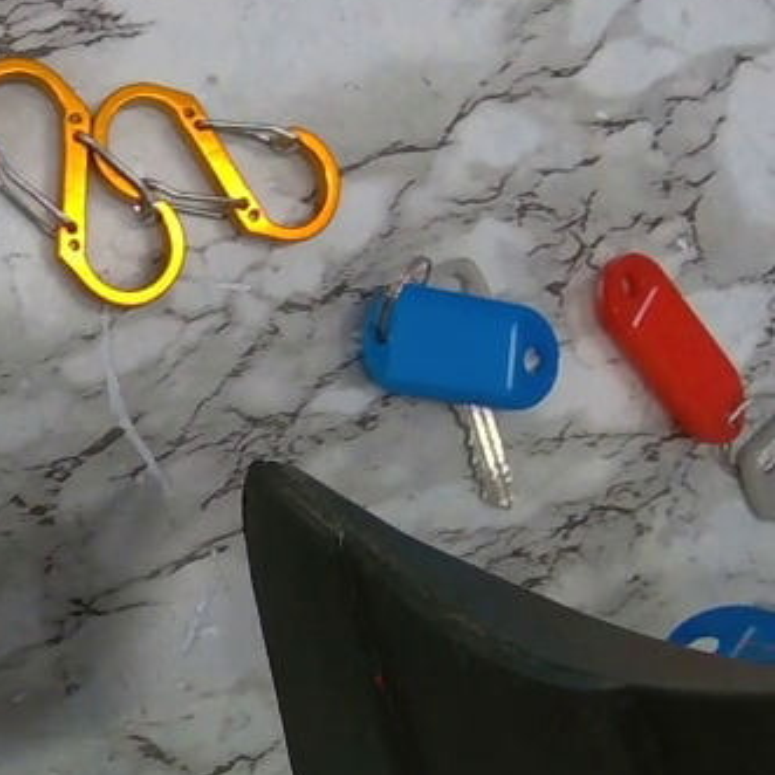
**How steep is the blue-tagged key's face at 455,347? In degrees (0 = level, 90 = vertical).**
4 deg

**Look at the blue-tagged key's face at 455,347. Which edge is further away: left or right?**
right

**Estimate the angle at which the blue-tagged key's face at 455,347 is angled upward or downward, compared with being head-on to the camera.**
0 deg

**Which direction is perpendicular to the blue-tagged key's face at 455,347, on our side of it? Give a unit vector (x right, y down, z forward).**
(0.63, 0.03, -0.78)

